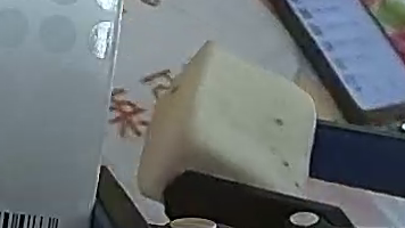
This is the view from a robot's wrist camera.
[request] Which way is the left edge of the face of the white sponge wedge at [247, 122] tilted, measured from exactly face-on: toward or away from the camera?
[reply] toward
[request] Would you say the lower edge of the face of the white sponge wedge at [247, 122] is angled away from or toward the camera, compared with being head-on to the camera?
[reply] toward
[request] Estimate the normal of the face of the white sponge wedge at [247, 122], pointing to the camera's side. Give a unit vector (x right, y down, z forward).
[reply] [0.50, -0.64, -0.58]
